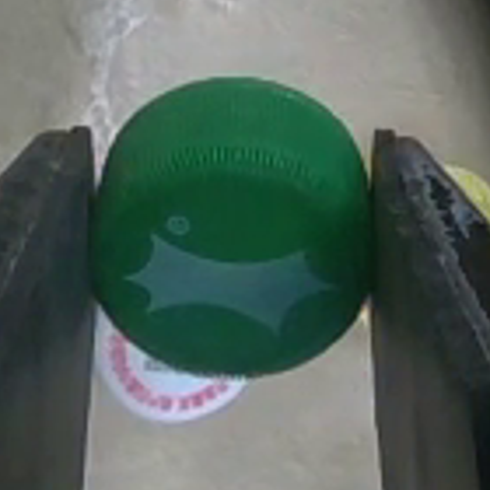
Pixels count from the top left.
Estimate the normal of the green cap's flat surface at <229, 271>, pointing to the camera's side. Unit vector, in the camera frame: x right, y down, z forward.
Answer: x=0.01, y=0.49, z=-0.87
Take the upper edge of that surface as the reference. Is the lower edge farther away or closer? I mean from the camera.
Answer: Farther away
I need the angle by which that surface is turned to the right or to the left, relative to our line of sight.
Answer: 0 deg
